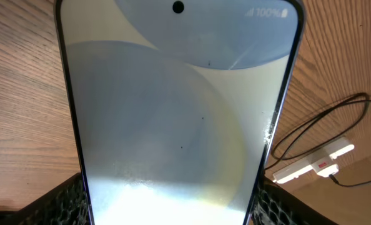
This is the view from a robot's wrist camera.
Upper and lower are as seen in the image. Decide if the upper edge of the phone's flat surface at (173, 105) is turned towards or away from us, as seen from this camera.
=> Towards.
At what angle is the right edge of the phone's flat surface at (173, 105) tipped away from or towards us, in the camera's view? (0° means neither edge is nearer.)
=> 3 deg towards.
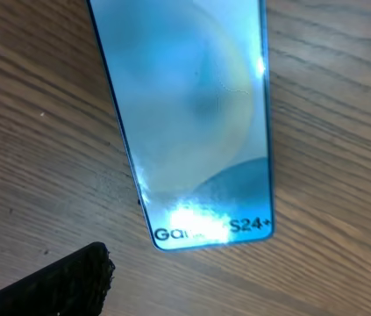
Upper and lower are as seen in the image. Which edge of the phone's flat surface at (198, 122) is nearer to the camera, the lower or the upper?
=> Upper.
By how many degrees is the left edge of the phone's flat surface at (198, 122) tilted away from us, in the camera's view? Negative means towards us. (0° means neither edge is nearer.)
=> 6
